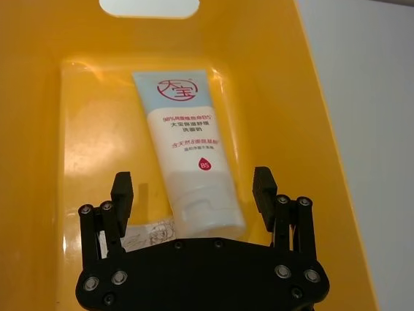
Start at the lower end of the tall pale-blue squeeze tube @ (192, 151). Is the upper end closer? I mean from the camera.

No

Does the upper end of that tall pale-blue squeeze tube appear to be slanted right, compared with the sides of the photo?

No

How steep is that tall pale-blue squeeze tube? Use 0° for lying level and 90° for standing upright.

8 deg

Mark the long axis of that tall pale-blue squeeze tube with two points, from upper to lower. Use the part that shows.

(171, 61) and (213, 244)

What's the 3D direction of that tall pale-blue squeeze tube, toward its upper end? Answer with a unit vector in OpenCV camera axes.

x=-0.23, y=-0.93, z=0.30

